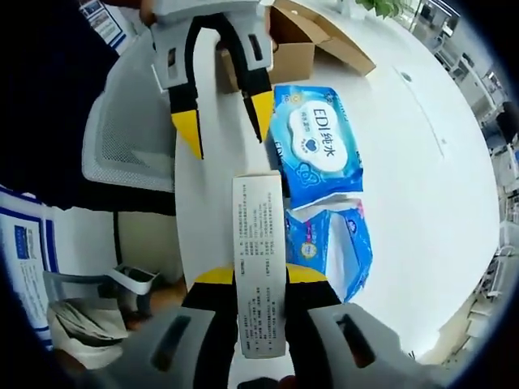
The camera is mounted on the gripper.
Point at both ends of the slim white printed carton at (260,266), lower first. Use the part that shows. (264,358) and (256,171)
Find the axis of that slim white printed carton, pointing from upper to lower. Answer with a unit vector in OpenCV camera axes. (0.04, 0.97, -0.22)
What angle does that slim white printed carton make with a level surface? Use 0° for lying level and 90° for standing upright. 2 degrees.
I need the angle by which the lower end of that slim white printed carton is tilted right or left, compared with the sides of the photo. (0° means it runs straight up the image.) 2 degrees right.
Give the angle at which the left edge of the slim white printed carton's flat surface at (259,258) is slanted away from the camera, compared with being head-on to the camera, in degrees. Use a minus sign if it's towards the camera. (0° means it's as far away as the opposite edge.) 3
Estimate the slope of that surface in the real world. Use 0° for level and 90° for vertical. 5 degrees.
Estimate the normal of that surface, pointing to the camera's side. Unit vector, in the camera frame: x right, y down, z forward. (-0.05, -0.22, -0.97)
